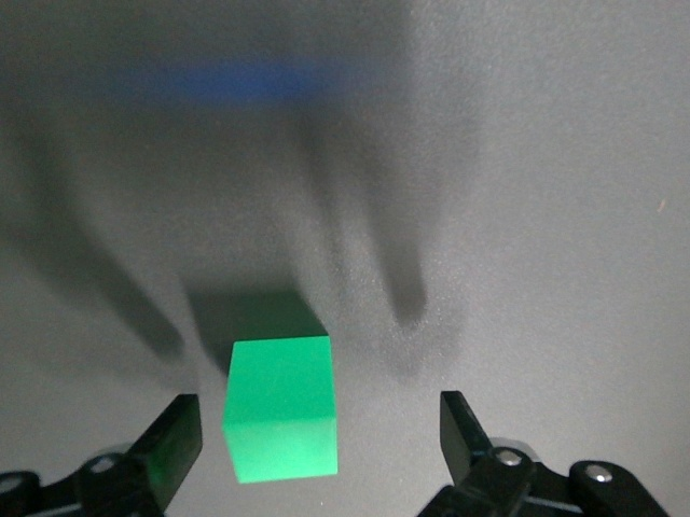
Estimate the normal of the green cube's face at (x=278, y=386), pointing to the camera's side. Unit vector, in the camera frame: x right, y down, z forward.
(-0.01, -0.77, -0.64)
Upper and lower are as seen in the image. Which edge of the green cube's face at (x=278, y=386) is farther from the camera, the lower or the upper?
the upper edge
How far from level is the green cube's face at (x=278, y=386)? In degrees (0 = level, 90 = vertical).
86 degrees
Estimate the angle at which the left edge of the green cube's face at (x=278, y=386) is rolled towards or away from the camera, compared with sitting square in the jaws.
towards the camera by 1 degree
